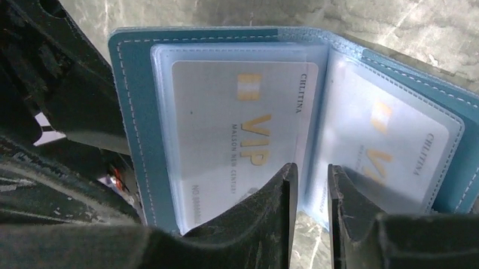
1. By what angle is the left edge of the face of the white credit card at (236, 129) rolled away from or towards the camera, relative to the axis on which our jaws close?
23° towards
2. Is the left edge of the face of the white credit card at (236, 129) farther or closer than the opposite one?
closer
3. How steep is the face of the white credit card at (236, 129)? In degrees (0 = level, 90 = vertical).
63°
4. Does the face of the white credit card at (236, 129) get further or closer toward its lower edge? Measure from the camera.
further
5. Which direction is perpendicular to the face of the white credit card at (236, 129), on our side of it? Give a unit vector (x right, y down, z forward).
x=0.19, y=0.58, z=-0.79
